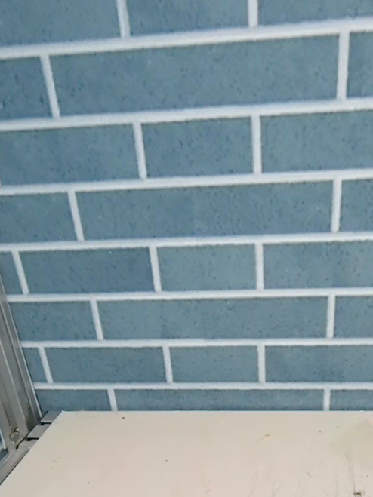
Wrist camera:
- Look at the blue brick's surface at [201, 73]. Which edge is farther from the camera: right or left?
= Left.
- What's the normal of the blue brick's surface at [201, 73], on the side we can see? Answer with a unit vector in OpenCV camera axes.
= [-0.21, 0.20, -0.96]
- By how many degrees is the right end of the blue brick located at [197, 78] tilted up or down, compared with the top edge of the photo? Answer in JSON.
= {"direction": "up", "degrees": 5}
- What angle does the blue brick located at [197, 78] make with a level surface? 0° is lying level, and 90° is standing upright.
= 1 degree.
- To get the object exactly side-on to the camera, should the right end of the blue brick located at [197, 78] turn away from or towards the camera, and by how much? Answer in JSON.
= {"turn": "away", "degrees": 11}
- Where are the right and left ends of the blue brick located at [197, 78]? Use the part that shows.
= [337, 64] and [56, 91]
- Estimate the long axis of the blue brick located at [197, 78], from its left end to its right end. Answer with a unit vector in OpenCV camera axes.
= [0.97, -0.07, -0.23]
